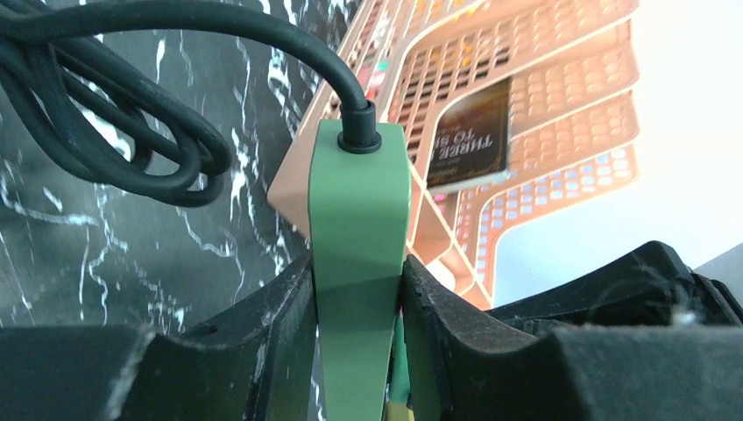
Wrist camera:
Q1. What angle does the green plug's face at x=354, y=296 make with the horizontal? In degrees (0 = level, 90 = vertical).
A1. 68 degrees

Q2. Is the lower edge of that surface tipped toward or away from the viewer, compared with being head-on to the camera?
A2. Away

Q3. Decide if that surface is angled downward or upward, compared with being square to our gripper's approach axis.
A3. Up

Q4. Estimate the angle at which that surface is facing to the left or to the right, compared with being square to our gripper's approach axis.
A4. 0 degrees

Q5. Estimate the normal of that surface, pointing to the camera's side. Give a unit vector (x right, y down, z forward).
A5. (0.01, 0.53, -0.84)

